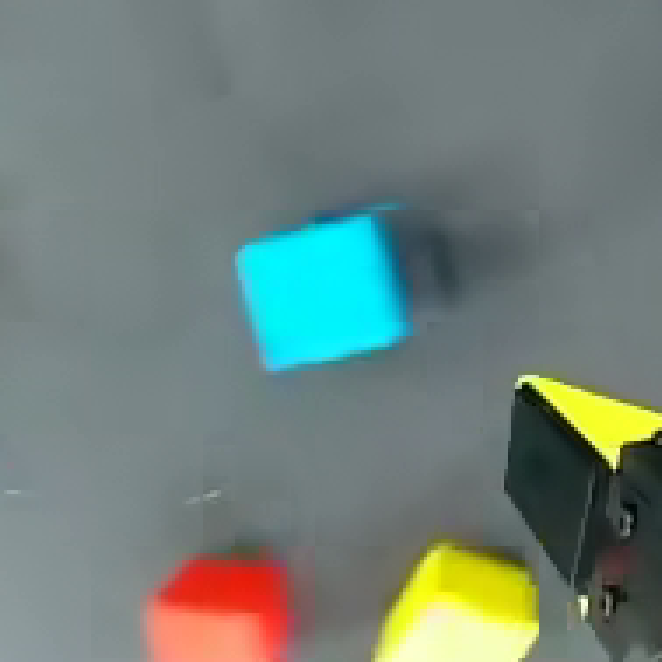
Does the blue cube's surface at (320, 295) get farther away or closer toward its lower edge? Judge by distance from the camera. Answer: Farther away
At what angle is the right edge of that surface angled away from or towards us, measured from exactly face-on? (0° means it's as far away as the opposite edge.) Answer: 10 deg towards us
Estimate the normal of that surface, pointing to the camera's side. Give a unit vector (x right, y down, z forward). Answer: (-0.16, 0.19, -0.97)
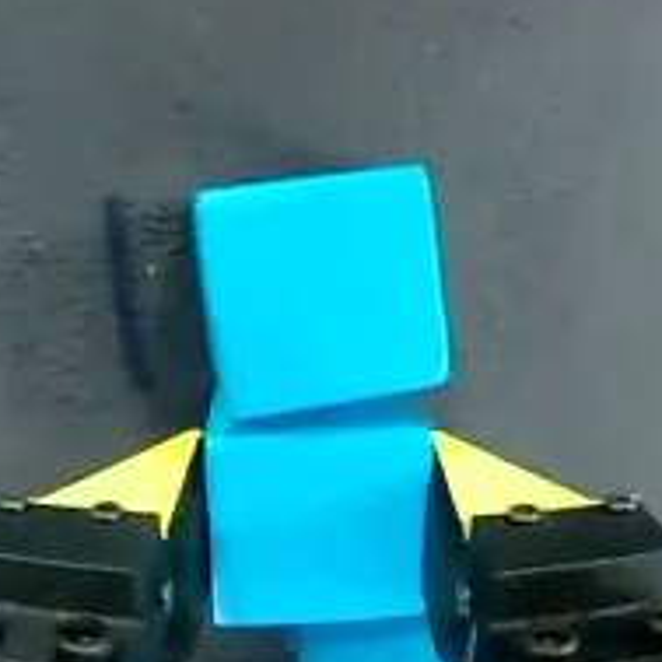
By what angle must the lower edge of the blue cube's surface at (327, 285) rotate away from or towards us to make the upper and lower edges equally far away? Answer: Turn it 7 deg towards us
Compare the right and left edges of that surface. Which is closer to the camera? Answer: The left edge
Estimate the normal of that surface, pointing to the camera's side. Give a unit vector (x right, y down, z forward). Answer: (0.19, 0.19, -0.96)
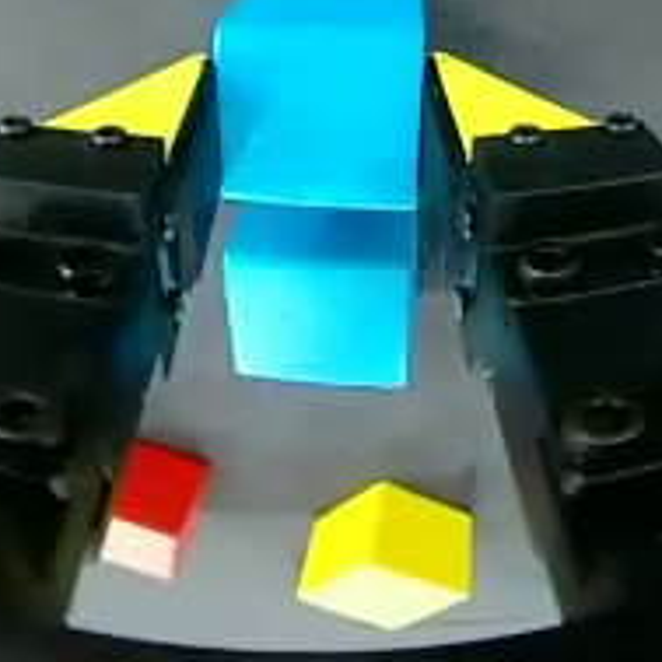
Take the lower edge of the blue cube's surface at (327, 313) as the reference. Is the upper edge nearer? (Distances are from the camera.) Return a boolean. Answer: True
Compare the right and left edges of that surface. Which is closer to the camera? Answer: The right edge
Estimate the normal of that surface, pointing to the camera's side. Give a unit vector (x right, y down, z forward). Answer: (-0.15, 0.63, -0.77)
